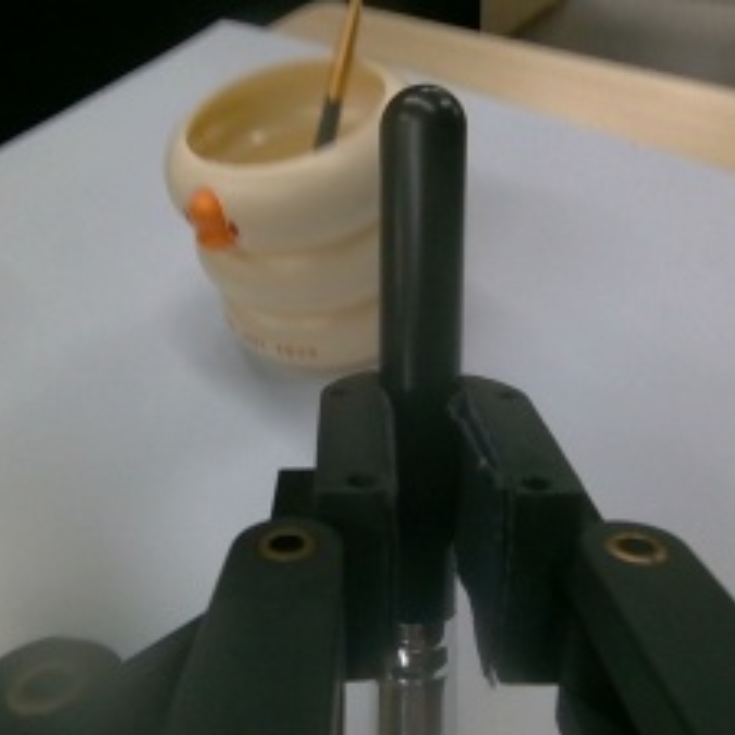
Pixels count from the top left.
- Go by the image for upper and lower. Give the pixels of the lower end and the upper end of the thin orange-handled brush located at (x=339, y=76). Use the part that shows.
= (x=320, y=146) and (x=359, y=1)
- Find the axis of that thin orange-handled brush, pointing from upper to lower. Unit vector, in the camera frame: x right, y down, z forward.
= [-0.28, 0.94, 0.21]
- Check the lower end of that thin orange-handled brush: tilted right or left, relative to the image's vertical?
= left
